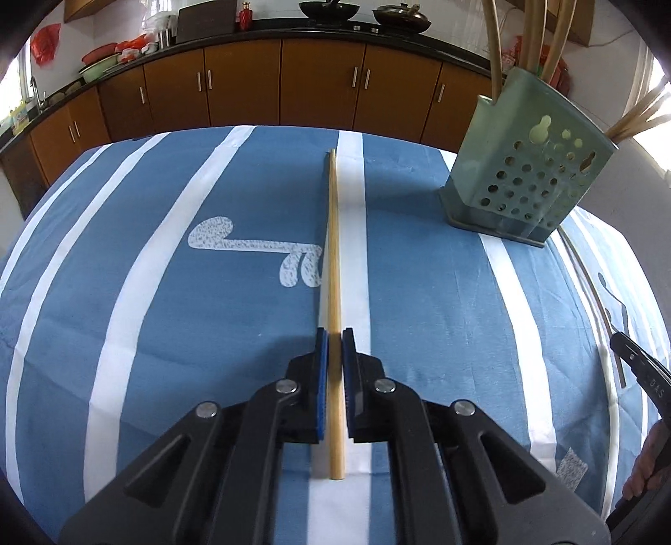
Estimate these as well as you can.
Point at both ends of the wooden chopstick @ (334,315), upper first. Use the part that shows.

(332,149) and (337,479)

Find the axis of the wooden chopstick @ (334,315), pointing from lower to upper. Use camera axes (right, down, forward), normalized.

(-0.02, -0.80, 0.61)

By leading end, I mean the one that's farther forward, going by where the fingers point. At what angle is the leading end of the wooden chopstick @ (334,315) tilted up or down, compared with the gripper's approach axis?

38° up

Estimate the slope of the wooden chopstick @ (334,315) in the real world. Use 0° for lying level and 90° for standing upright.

1°

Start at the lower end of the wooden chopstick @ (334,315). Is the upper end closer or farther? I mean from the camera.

farther

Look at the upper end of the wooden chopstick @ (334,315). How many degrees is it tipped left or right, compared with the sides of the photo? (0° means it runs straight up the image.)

1° left

